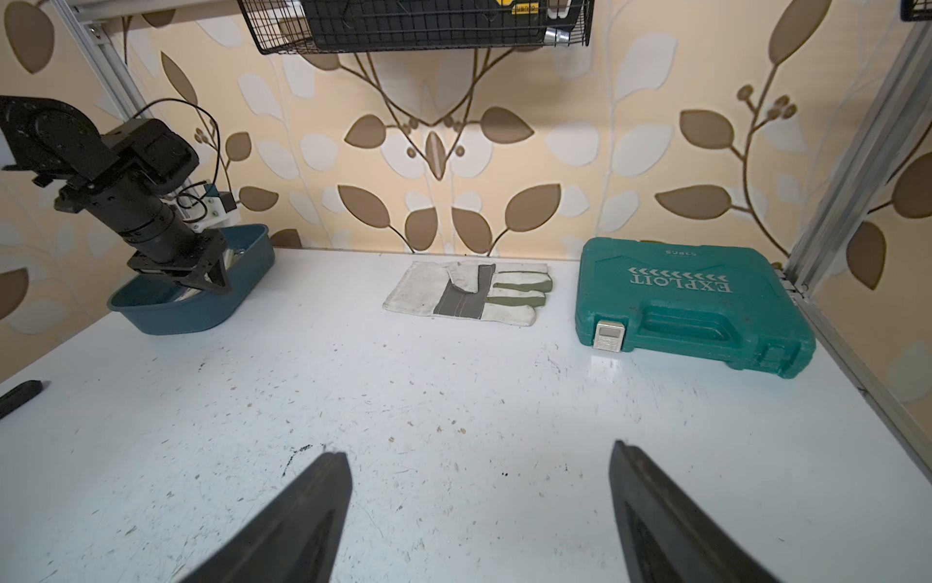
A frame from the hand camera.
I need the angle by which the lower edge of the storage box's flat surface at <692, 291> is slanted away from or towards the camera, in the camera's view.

53° towards

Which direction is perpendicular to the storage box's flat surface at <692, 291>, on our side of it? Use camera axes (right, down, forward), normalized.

(-0.11, -0.77, -0.63)

